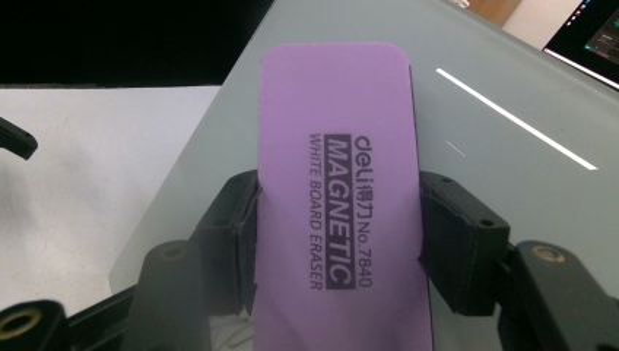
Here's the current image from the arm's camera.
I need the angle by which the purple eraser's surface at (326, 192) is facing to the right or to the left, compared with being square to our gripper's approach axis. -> left by 5°
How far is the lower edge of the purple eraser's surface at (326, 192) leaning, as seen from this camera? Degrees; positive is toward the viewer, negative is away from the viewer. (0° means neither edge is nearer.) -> 2
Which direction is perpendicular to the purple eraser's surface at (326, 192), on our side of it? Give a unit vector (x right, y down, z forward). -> [-0.07, -0.10, -0.99]
